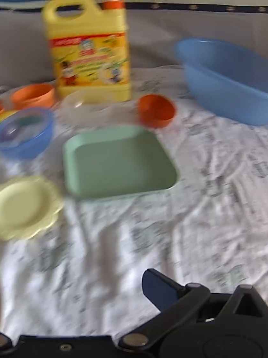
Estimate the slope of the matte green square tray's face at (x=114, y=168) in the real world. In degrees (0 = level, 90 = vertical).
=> 1 degree
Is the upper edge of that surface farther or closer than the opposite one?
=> farther
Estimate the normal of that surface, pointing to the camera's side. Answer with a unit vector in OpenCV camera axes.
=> x=0.02, y=-0.71, z=-0.70
